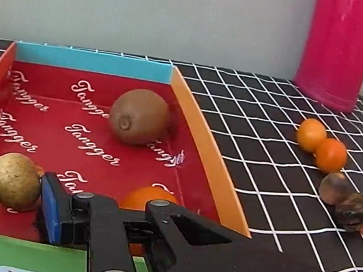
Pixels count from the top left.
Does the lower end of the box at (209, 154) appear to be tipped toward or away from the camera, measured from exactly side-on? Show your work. Ends: lower (238, 241); upper (173, 69)
Axis, upper to lower (right, down, forward): (0.19, 0.56, -0.81)
Result: toward
